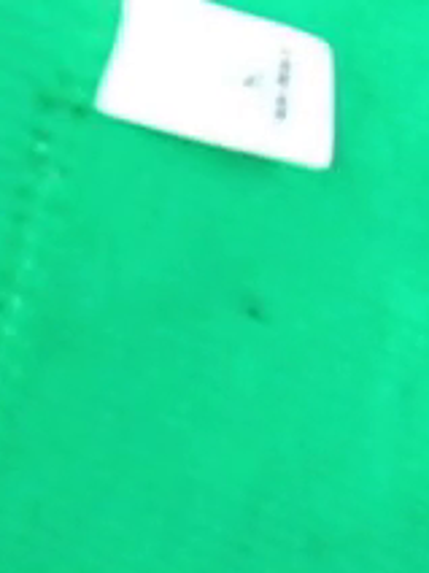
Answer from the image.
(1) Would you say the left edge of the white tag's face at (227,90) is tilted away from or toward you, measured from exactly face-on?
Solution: Toward.
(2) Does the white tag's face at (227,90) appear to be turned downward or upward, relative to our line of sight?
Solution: Up.
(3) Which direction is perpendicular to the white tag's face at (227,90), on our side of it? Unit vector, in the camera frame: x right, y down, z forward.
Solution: (0.22, -0.15, -0.96)
